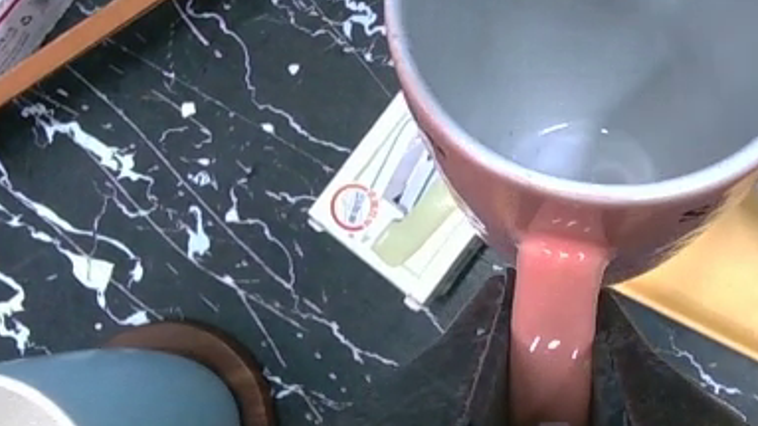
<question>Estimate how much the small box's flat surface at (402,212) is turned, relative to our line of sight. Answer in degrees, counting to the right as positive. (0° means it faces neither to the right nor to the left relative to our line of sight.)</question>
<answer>-14</answer>
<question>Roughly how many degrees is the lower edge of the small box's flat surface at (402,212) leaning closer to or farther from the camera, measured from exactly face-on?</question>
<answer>0°.</answer>
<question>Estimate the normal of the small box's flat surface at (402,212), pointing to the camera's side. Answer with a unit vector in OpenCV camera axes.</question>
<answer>(-0.27, 0.00, -0.96)</answer>
